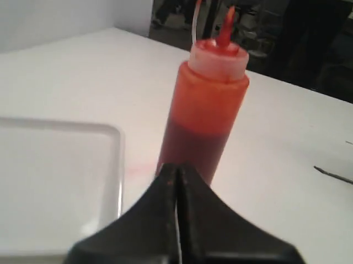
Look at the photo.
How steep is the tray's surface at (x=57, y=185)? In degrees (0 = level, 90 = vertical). 1 degree
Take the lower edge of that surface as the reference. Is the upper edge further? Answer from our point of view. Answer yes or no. yes
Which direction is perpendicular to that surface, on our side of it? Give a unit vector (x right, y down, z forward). (0.20, -0.82, -0.53)
